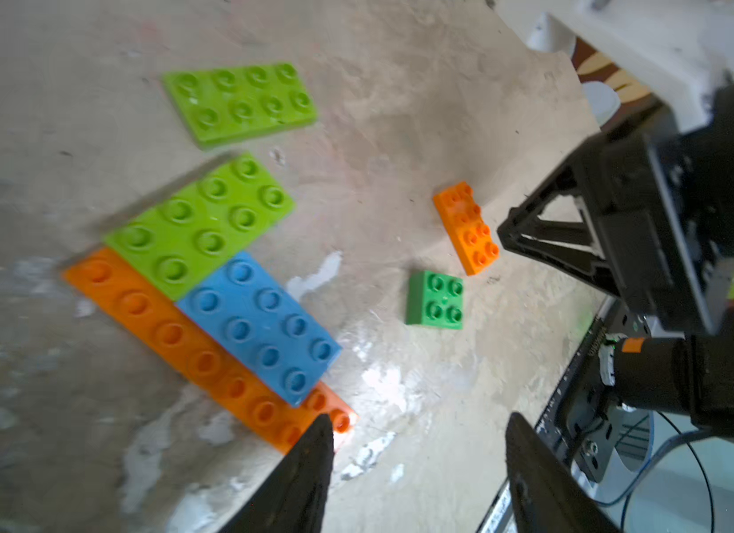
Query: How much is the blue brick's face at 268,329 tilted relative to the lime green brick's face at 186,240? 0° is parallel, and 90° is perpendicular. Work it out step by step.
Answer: Normal (right, down, forward): x=0.40, y=-0.21, z=-0.89
Other normal: x=0.42, y=-0.17, z=-0.89
Result: 2 degrees
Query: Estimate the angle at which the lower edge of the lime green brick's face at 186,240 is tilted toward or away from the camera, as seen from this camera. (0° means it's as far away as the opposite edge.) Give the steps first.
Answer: Normal (right, down, forward): x=0.42, y=-0.17, z=-0.89
Result: 14 degrees toward the camera
